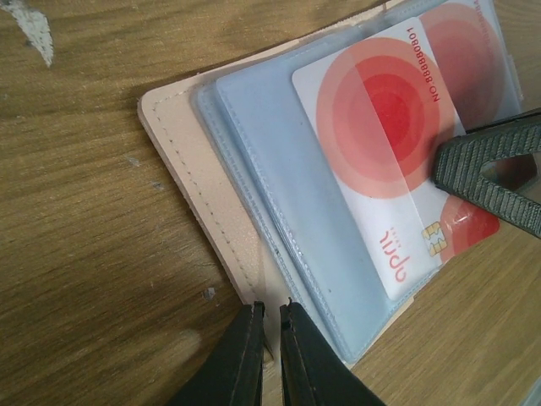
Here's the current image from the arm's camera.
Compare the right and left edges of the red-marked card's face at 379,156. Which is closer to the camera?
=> Left
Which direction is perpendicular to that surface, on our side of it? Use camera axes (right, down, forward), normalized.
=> (0.40, -0.01, -0.92)
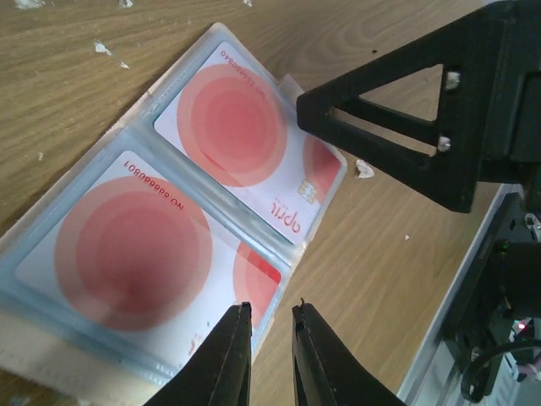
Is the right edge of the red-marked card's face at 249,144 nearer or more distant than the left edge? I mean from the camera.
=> More distant
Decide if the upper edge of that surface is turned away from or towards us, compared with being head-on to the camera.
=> Away
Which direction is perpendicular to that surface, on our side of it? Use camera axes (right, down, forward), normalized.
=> (0.55, -0.13, -0.82)
